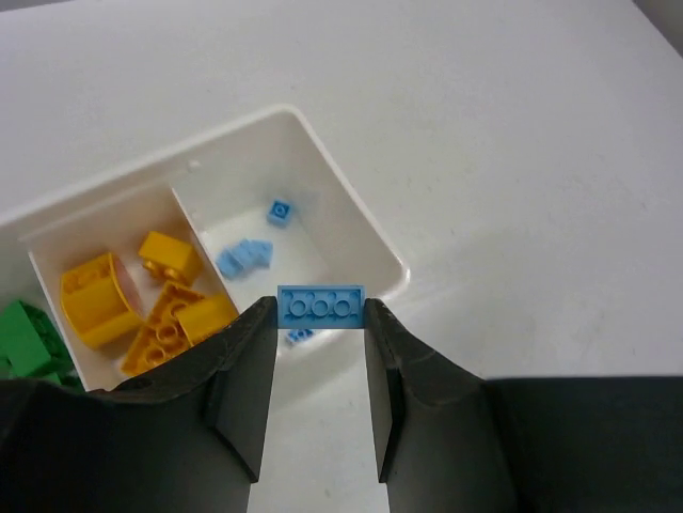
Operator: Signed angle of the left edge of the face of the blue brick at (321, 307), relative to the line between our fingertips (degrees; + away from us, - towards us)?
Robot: -3
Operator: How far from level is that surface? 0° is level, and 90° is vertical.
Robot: 9°
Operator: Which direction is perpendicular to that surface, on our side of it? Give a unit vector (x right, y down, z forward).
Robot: x=0.04, y=-0.25, z=-0.97
